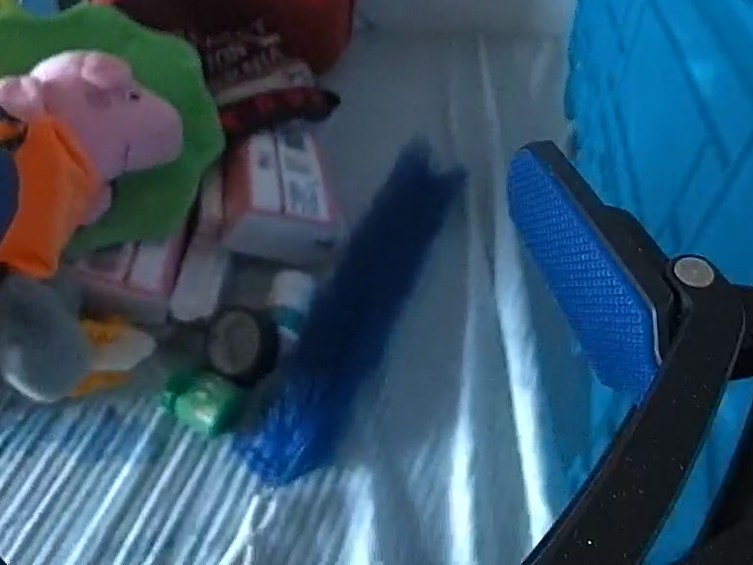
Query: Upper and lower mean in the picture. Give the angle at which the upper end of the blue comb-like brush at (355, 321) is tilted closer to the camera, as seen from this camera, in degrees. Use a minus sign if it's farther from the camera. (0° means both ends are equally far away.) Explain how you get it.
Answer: Ends: upper (432, 148); lower (265, 483)
Axis, lower to upper (right, down, forward): x=0.33, y=-0.76, z=0.57
Result: -34
